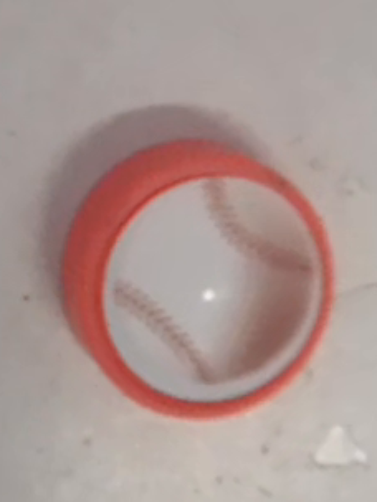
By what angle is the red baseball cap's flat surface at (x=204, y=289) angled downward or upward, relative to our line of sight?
15° downward.

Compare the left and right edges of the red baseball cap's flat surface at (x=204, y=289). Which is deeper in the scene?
The right edge.

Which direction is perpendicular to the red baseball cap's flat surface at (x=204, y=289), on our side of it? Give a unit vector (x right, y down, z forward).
x=0.30, y=0.21, z=-0.93

